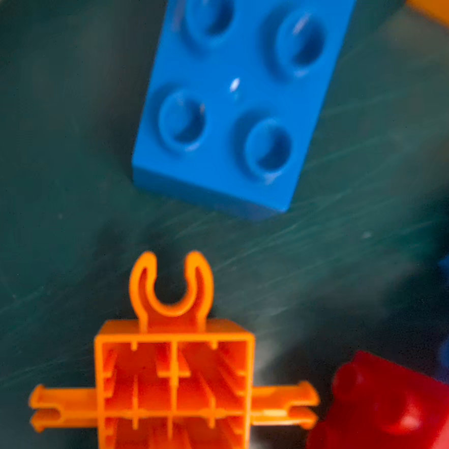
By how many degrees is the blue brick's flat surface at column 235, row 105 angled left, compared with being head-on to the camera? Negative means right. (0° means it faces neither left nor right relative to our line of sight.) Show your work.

Normal (right, down, forward): (0.11, -0.11, -0.99)
Result: -7

